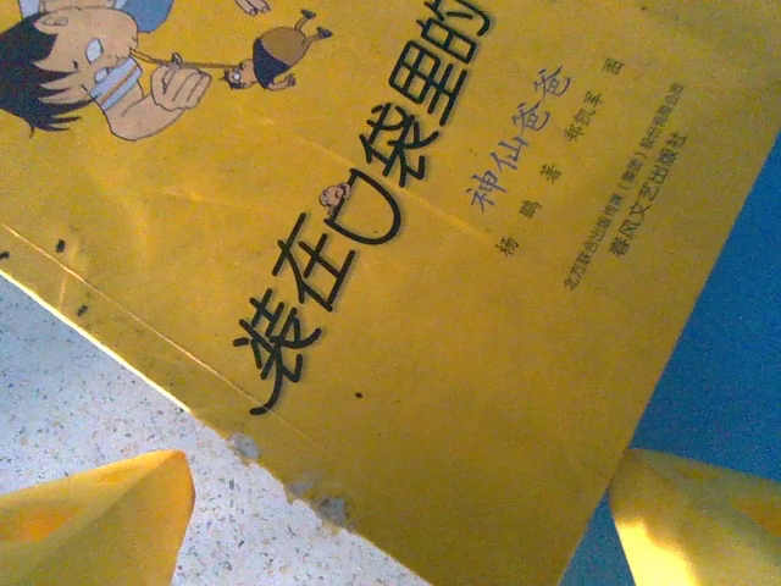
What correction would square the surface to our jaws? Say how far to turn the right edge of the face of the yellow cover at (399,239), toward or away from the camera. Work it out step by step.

Normal (right, down, forward): (-0.11, -0.29, -0.95)
Line between the fingertips: (1.00, -0.01, -0.01)
Result: turn it away from the camera by 5 degrees

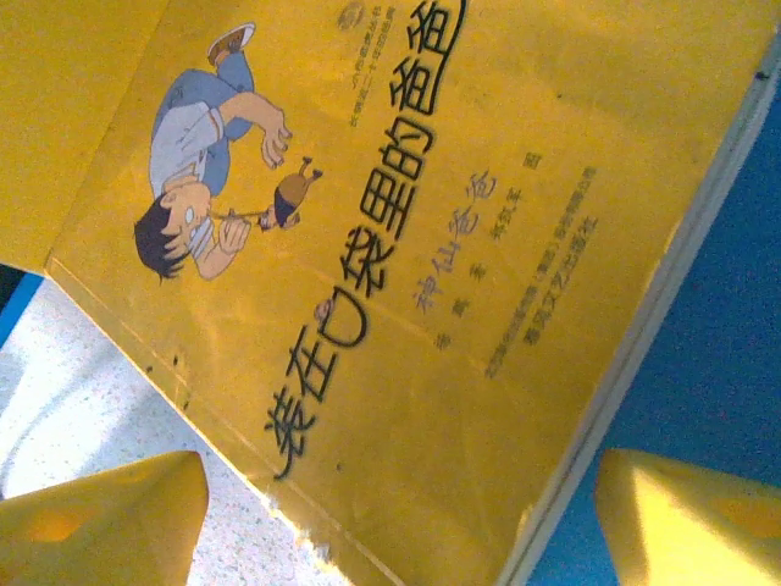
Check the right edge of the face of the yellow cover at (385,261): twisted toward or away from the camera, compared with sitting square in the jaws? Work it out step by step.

Normal (right, down, forward): (-0.50, -0.24, -0.83)
Line between the fingertips: (1.00, -0.01, -0.01)
Result: toward the camera

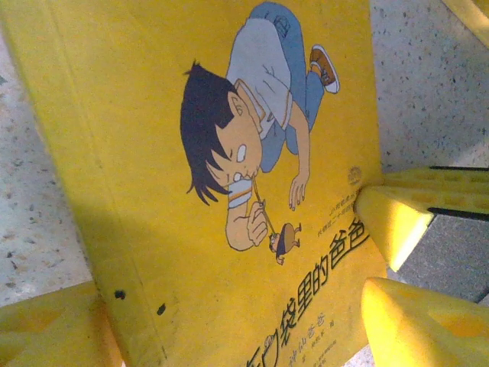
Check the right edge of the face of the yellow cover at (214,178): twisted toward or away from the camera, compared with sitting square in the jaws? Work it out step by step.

Normal (right, down, forward): (0.69, 0.07, -0.72)
Line between the fingertips: (1.00, 0.00, -0.02)
Result: away from the camera

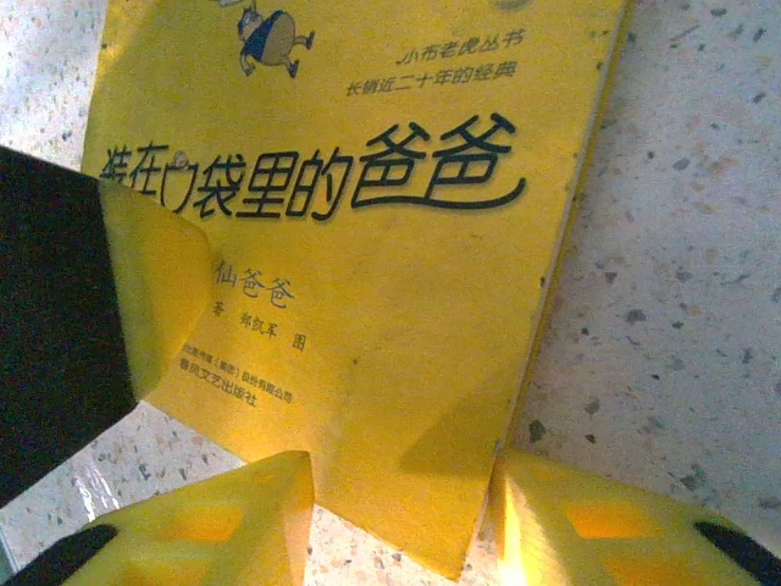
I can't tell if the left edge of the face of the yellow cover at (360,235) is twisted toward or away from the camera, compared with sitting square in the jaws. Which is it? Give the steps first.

Normal (right, down, forward): (-0.47, -0.02, -0.88)
Line between the fingertips: (1.00, -0.01, -0.01)
Result: away from the camera

